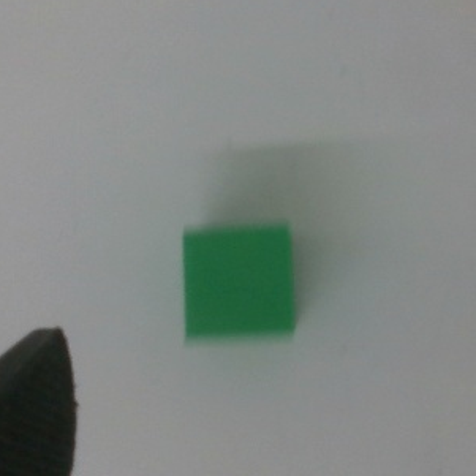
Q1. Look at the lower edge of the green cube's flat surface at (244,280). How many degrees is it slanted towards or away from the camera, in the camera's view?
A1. 0 degrees.

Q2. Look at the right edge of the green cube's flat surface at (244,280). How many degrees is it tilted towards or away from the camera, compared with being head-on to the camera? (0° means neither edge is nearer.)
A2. Towards by 5 degrees.

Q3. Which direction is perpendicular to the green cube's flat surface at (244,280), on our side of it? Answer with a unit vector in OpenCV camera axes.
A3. [-0.10, -0.06, -0.99]

